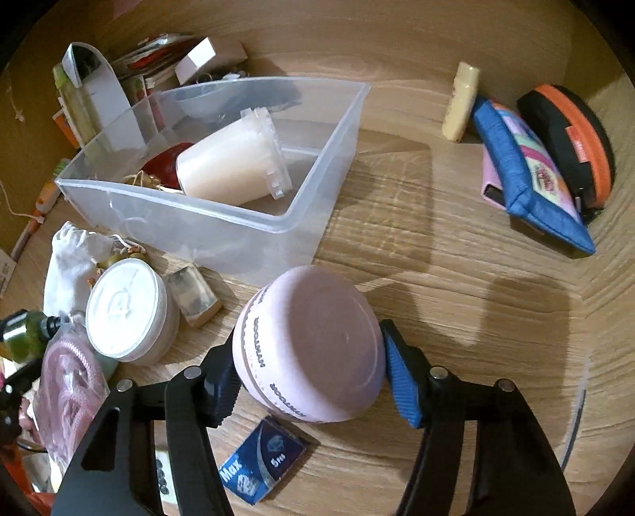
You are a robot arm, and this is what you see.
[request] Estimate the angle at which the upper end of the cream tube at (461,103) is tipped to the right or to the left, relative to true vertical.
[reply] 1° right.
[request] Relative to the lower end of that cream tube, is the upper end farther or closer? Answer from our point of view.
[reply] Closer.
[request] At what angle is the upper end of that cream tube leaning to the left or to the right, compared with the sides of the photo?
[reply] 17° right.
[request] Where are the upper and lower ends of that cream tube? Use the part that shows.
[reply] (472,65) and (449,141)
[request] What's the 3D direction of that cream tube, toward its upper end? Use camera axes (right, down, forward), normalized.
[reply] [-0.04, -0.49, -0.87]
